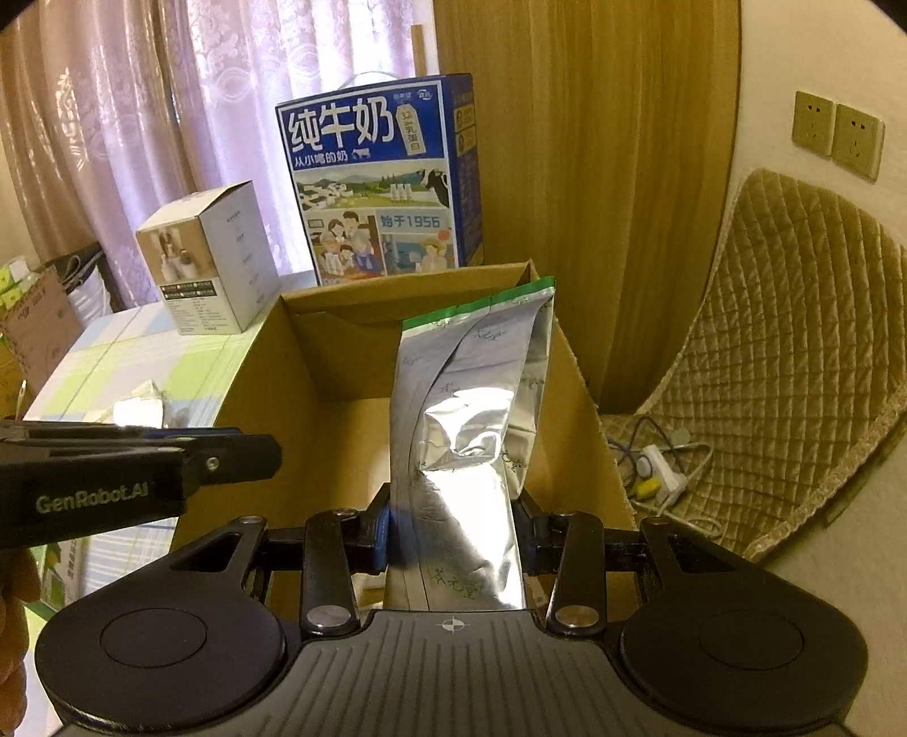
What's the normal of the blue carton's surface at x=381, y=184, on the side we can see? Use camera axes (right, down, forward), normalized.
x=-0.32, y=0.63, z=-0.71

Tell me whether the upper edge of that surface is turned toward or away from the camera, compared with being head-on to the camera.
toward

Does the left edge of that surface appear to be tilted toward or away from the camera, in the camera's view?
away

